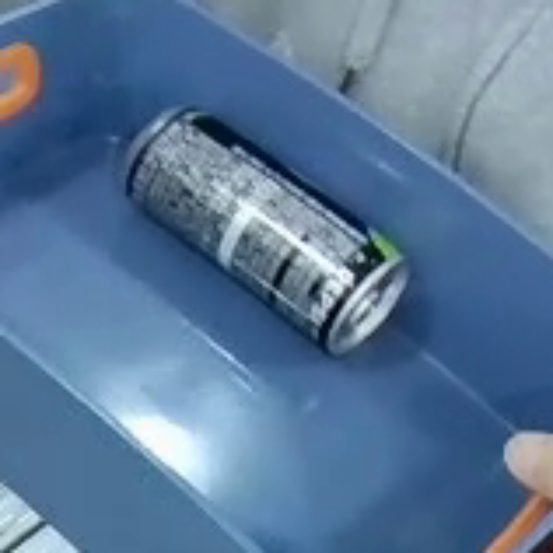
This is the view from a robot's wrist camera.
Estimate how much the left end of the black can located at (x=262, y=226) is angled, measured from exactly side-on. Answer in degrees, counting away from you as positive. 21
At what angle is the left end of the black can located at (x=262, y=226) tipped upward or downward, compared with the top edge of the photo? Up by 37 degrees
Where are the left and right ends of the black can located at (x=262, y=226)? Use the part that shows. (x=138, y=135) and (x=381, y=321)
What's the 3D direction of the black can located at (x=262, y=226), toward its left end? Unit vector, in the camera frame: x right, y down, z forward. (-0.73, -0.59, 0.33)
